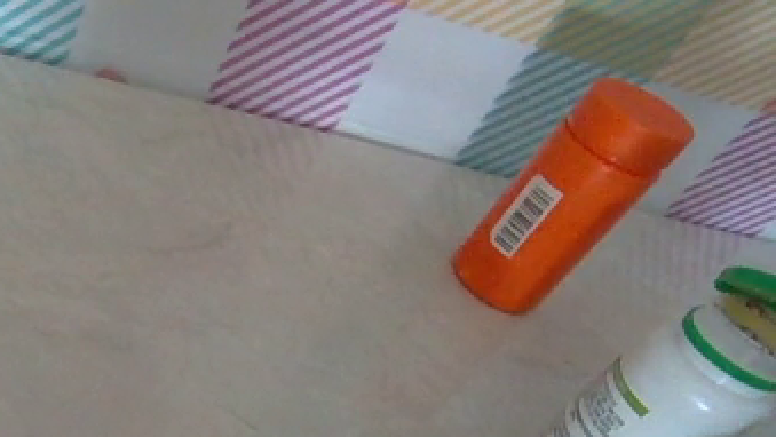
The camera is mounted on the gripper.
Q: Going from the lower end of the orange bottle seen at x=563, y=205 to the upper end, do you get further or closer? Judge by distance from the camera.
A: Closer
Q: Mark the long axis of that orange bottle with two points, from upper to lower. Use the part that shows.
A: x=660, y=99 and x=479, y=297
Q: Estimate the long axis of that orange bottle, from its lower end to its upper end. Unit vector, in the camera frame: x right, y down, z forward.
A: x=0.51, y=-0.74, z=-0.43
